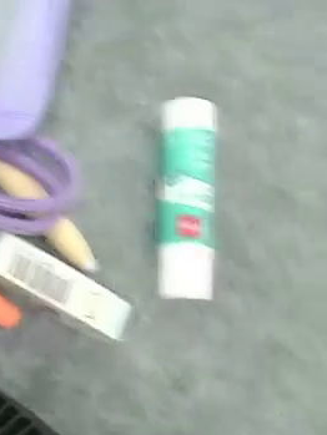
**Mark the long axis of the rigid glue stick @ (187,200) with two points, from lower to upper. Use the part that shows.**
(187,298) and (188,96)

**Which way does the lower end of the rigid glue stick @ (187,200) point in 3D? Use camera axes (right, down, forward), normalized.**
x=0.02, y=0.97, z=-0.24

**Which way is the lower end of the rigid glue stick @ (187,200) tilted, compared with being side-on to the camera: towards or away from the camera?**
Towards the camera.

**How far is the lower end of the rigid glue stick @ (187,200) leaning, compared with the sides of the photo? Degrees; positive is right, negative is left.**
0

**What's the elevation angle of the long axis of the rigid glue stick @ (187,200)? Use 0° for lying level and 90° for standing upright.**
2 degrees.

